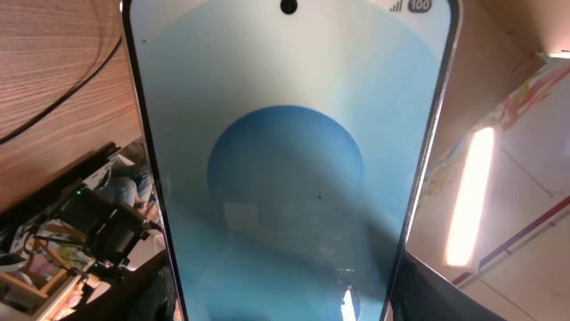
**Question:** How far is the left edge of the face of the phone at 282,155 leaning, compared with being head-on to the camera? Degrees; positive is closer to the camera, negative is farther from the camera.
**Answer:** -3

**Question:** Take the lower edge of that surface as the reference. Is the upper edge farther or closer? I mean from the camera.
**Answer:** Closer.

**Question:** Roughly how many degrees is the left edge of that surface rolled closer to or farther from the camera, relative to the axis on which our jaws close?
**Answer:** 2° farther.

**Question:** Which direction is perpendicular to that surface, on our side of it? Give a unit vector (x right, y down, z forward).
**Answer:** [-0.04, 0.40, -0.92]

